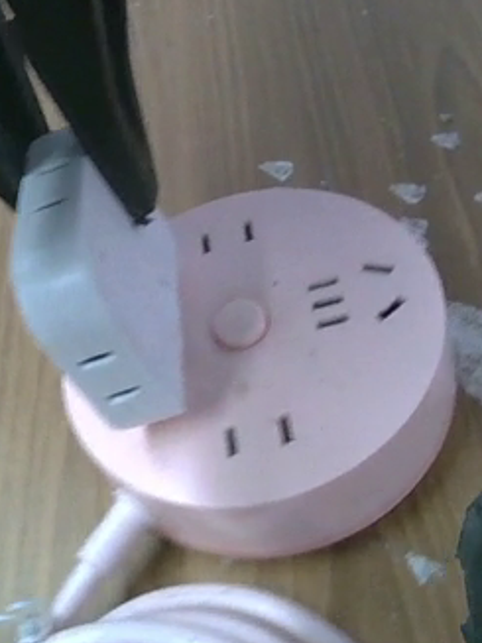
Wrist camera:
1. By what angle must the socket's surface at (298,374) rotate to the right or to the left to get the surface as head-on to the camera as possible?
turn it right by 9°
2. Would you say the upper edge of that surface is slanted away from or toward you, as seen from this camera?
away
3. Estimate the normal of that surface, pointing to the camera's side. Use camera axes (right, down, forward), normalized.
(-0.19, -0.58, -0.80)
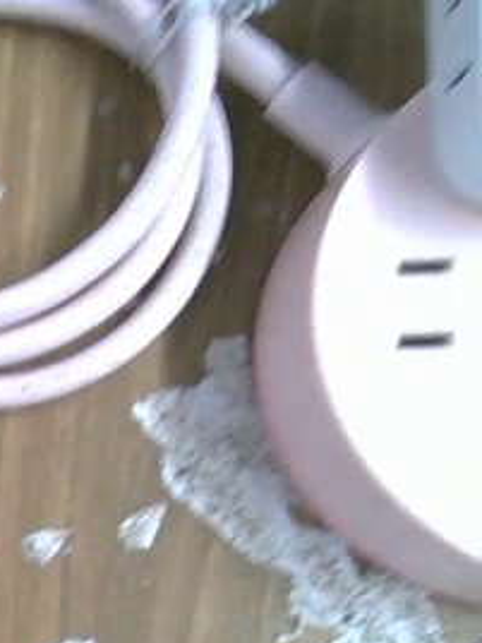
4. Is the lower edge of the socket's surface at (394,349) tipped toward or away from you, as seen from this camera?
toward
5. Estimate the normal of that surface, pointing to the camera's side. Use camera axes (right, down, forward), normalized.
(0.24, -0.31, -0.92)
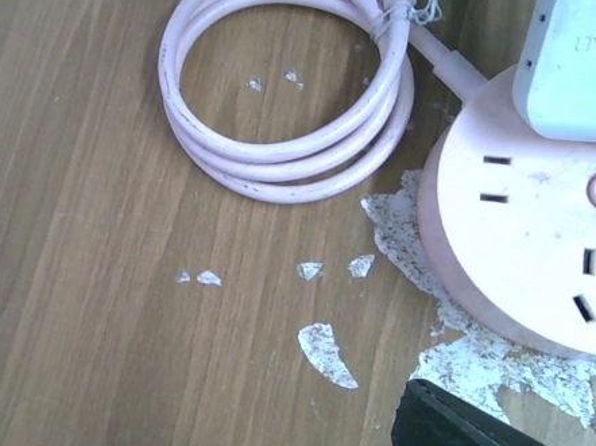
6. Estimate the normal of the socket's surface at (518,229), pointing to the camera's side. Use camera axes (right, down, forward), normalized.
(-0.03, -0.21, -0.98)
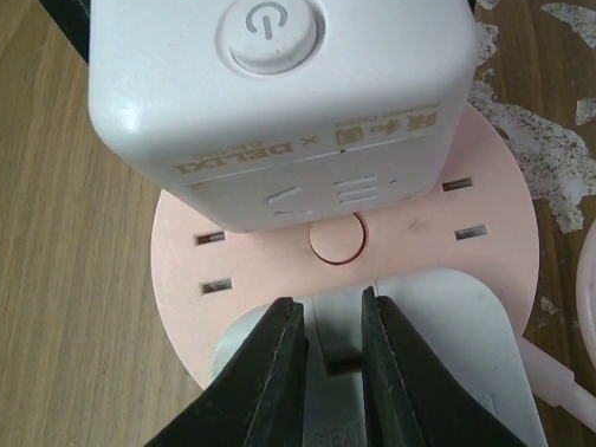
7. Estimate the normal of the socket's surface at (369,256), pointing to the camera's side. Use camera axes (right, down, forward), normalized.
(-0.20, -0.25, -0.95)
